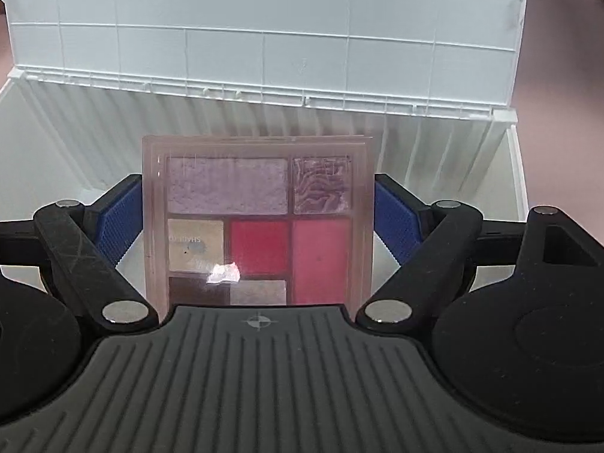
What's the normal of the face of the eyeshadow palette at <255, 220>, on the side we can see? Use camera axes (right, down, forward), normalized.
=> x=0.07, y=0.02, z=-1.00
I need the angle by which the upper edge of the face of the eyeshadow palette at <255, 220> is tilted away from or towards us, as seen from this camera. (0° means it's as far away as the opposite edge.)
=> 0°
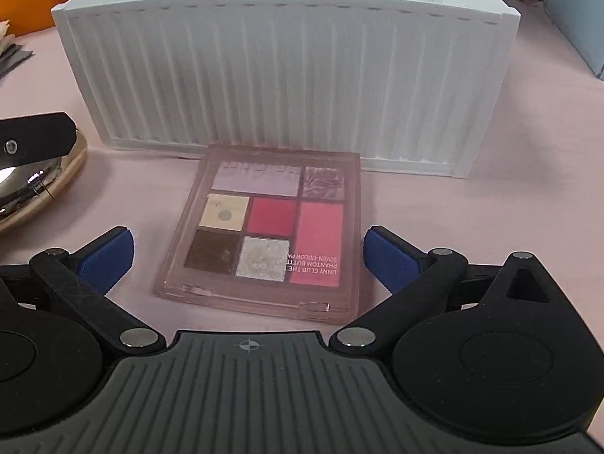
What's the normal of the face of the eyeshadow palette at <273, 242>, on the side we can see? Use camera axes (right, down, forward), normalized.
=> x=0.01, y=-0.55, z=-0.83
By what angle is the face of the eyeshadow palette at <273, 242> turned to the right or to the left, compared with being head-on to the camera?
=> 3° left
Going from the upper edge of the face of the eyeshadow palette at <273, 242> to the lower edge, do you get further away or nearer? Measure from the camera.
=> Nearer
